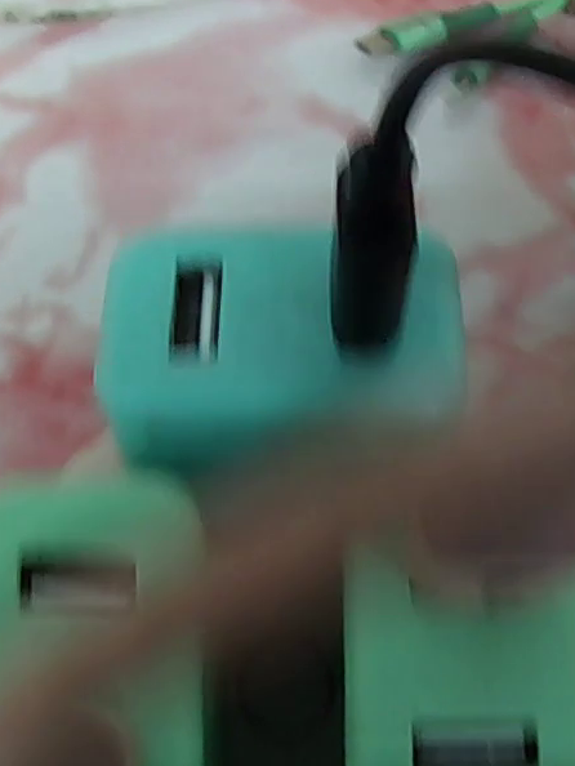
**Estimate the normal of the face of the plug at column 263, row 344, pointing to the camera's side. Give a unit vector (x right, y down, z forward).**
x=-0.03, y=-0.40, z=-0.91

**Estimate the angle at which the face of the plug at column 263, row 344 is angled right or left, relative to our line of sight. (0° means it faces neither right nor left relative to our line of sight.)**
Left by 4°

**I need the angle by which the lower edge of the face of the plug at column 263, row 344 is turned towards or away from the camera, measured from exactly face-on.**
Towards the camera by 26°

